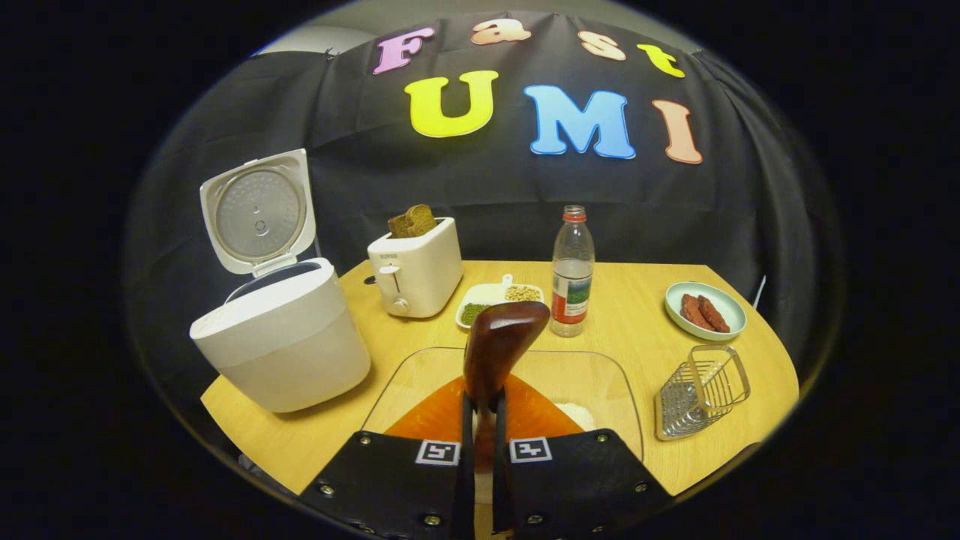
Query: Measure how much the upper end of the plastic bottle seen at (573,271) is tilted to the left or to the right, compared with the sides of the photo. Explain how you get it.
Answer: Ends: upper (575,205); lower (565,336)
Result: Right by 4°
